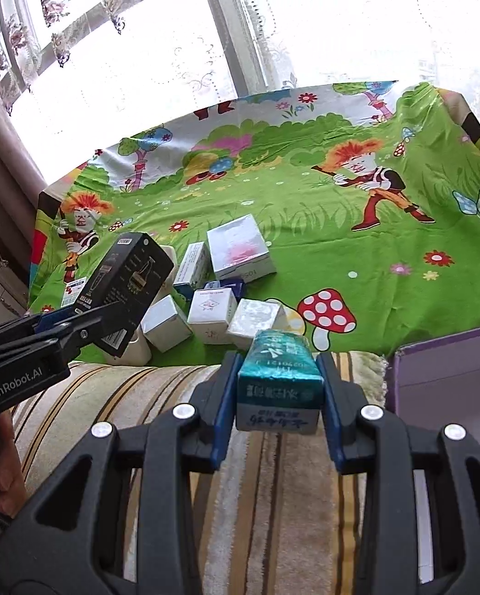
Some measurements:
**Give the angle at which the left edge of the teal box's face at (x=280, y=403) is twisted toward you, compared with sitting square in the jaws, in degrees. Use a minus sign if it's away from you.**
0

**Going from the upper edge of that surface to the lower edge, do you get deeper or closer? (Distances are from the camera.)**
deeper

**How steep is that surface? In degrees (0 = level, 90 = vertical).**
48 degrees

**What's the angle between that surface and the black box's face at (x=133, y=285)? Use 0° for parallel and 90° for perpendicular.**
56 degrees

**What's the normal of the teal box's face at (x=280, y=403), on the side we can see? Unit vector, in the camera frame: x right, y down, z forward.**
x=-0.13, y=0.12, z=-0.98

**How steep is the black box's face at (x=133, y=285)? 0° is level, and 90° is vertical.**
80 degrees

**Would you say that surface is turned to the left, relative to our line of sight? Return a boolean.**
false

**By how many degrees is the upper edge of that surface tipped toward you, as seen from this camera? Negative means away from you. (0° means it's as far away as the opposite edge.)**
5

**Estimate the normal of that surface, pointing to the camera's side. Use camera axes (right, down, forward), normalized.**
x=0.75, y=0.10, z=-0.66

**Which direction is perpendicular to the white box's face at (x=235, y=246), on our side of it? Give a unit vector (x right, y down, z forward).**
x=-0.31, y=-0.61, z=-0.73

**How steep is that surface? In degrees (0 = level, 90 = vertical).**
1 degree

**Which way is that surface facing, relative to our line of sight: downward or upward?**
up

